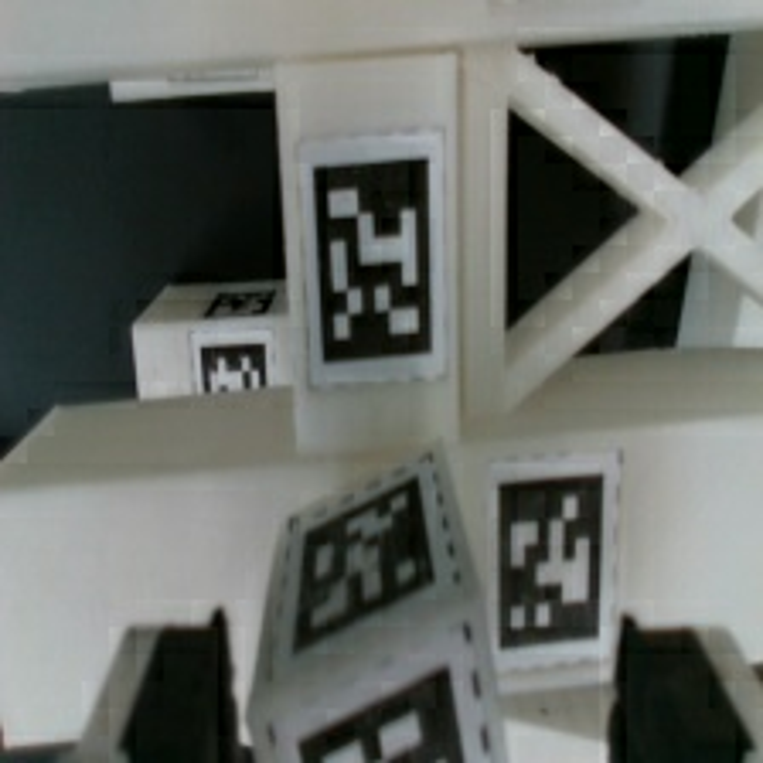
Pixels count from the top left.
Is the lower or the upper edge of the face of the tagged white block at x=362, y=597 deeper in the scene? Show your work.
Normal (right, down, forward): x=-0.27, y=-0.91, z=-0.31
Result: The upper edge.

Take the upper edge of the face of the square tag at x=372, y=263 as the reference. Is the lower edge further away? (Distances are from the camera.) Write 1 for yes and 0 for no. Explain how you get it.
Normal (right, down, forward): x=0.03, y=0.28, z=-0.96
Result: 1

